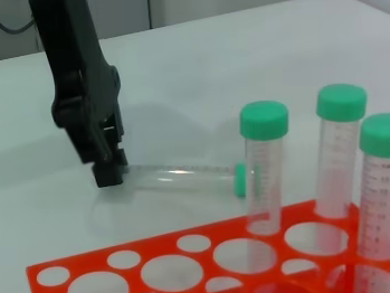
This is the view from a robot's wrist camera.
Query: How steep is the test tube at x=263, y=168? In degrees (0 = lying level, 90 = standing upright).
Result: 82°.
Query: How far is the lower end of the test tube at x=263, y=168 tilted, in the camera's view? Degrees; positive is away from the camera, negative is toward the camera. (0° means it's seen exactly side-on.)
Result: 39
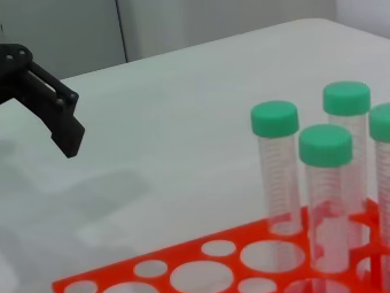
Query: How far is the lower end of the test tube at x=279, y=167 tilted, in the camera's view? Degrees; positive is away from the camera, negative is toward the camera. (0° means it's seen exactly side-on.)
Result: 36
